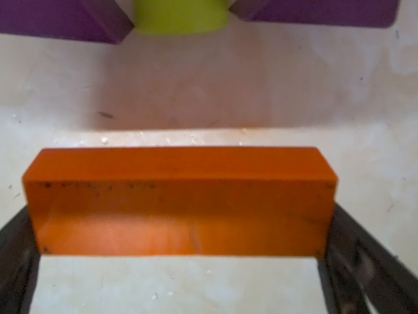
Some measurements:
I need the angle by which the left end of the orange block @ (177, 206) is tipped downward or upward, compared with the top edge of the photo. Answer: up by 1°
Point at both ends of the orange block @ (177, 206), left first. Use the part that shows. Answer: (17, 203) and (343, 208)
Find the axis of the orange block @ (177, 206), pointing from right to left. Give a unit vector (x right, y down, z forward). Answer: x=-0.99, y=0.01, z=-0.11
